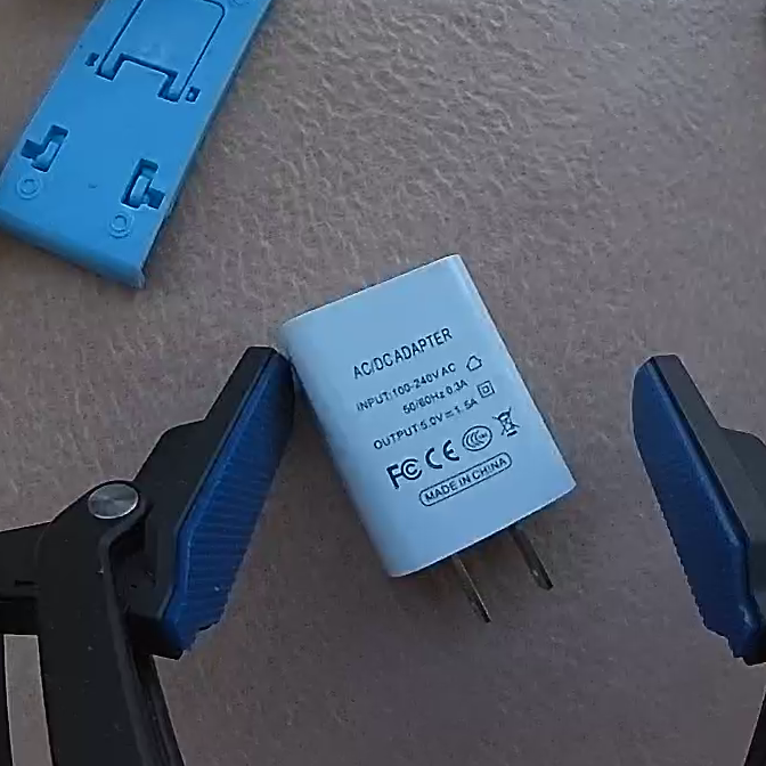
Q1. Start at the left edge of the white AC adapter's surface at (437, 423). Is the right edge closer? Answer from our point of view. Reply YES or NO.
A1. NO

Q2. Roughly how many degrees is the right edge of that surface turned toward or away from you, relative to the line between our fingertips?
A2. away by 11 degrees

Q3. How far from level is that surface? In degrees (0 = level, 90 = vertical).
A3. 2 degrees

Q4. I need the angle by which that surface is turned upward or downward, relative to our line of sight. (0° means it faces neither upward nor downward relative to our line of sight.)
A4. up by 4 degrees

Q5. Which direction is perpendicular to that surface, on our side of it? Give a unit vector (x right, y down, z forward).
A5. [0.09, -0.12, -0.99]

